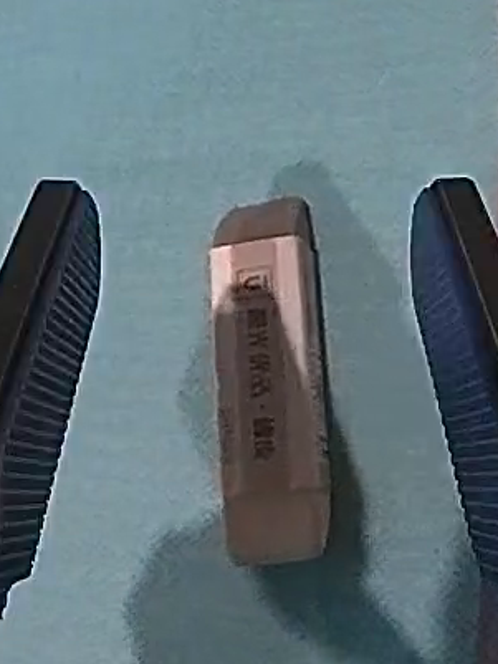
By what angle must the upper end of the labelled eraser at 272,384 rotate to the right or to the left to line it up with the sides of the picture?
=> turn it right by 4°
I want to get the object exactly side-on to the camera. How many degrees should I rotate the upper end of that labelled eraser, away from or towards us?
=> turn it towards us by 13°
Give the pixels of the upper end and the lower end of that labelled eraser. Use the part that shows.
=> 260,199 and 283,567
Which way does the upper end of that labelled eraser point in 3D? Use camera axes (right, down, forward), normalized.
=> (-0.05, -0.96, 0.27)
